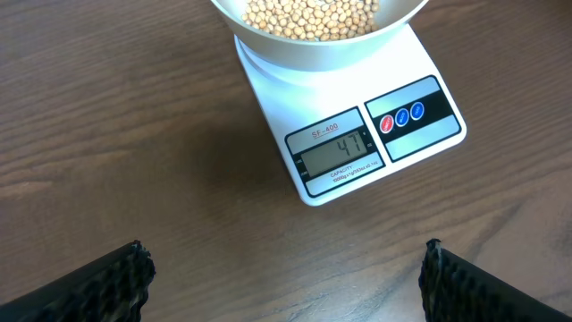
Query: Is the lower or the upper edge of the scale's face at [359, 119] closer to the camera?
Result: The lower edge
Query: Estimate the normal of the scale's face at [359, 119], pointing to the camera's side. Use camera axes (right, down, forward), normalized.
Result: [0.00, -0.16, -0.99]
